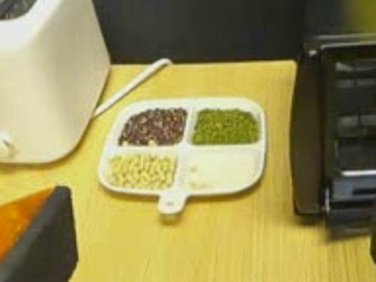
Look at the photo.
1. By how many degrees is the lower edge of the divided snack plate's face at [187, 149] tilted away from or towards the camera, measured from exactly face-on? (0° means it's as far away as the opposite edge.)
towards the camera by 45 deg
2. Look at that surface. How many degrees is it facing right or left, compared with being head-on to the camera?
left by 8 deg
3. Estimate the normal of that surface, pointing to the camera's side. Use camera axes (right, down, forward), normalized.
(-0.10, -0.71, -0.69)
